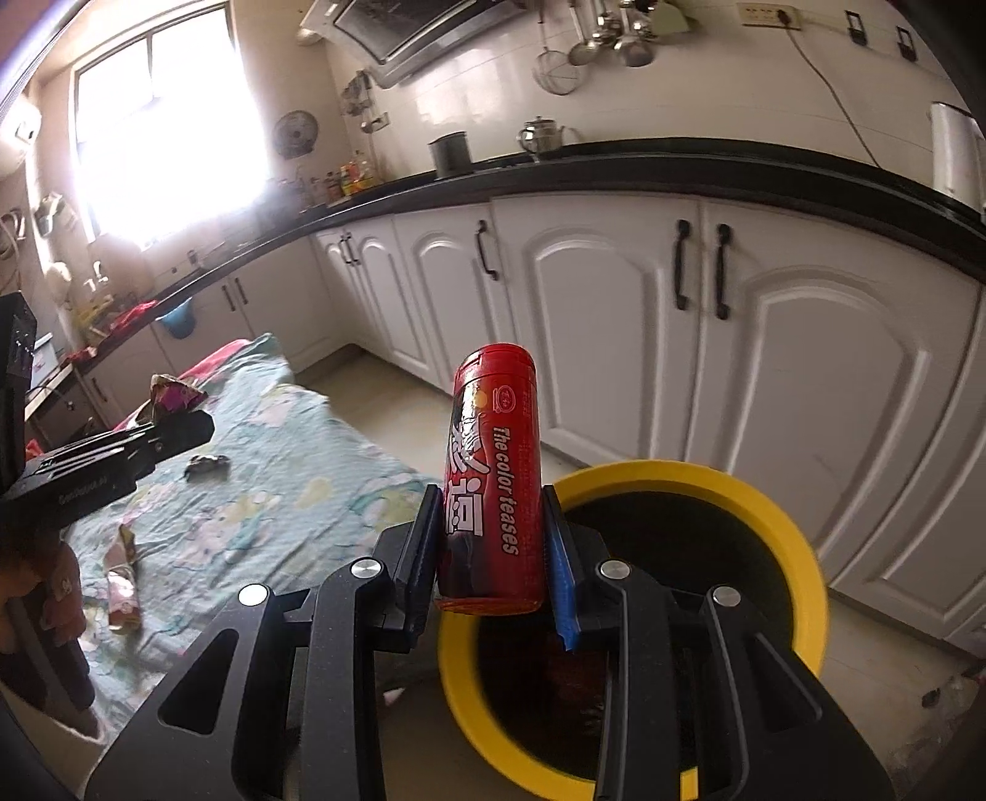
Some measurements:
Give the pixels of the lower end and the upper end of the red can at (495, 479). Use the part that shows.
(492, 614) and (497, 343)
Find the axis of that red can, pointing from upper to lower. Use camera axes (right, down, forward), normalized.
x=-0.02, y=0.79, z=-0.61
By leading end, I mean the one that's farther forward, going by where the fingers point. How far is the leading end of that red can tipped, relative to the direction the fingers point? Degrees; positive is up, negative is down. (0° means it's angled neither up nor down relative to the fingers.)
38
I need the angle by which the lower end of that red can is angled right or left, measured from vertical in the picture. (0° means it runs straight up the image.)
1 degree left.
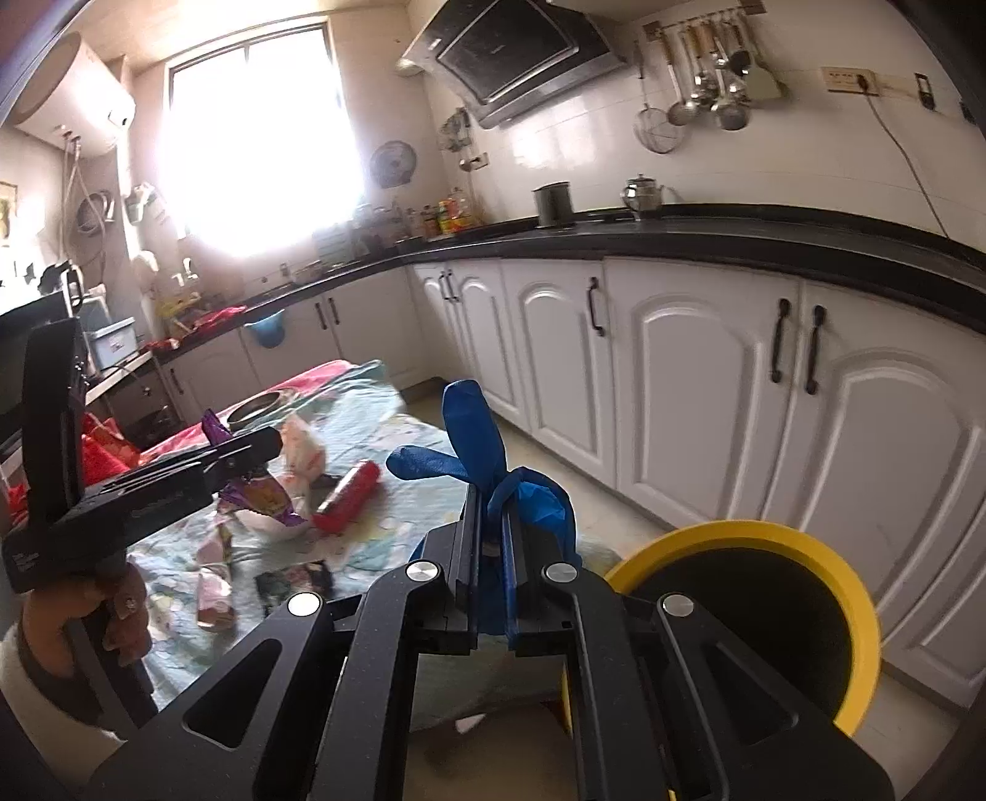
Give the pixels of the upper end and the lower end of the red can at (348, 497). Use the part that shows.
(375, 463) and (322, 531)
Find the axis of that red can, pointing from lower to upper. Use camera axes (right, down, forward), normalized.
x=0.29, y=-0.50, z=0.82
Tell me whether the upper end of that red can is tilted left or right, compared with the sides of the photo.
Right.
